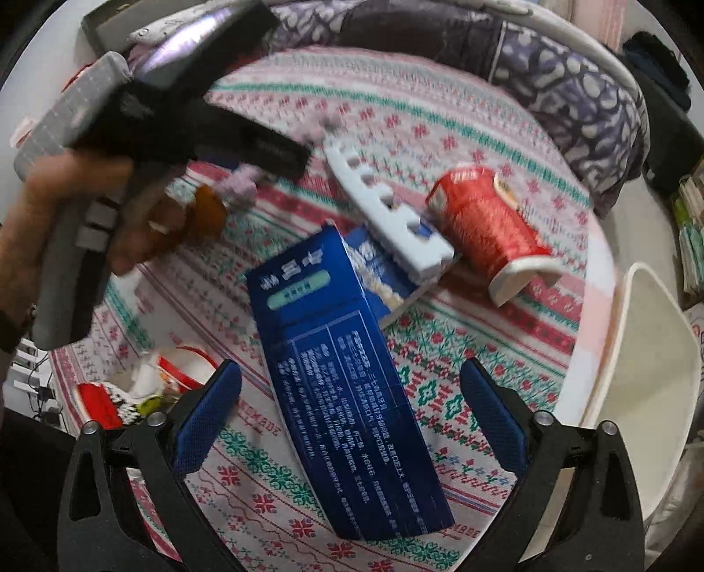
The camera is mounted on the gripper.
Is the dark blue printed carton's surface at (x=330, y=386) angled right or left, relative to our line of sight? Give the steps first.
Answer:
Normal (right, down, forward): [-0.24, -0.19, -0.95]
Result: left
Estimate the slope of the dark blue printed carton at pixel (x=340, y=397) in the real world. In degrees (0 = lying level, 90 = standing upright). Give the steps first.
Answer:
Ends: lower (x=403, y=546); upper (x=288, y=237)
Axis, upper to lower (right, down, forward): [0.34, 0.90, -0.27]
Up: [-0.09, -0.36, -0.93]
Result: 6 deg
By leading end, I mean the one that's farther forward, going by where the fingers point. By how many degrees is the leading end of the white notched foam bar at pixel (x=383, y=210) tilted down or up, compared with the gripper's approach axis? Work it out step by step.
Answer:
Ends: upper (x=327, y=146); lower (x=436, y=278)
Axis, lower to upper (right, down, forward): [-0.40, -0.74, 0.54]
Fingers: [0.00, -0.25, 0.97]
Result: 40 deg up
